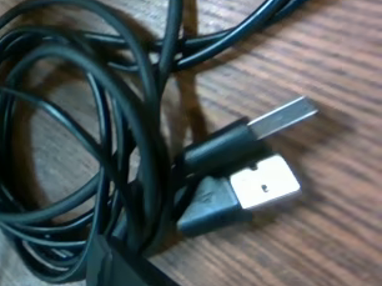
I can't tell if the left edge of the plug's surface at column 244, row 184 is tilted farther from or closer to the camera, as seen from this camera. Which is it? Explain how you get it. Normal (right, down, forward): (-0.28, -0.10, -0.96)
Result: Farther
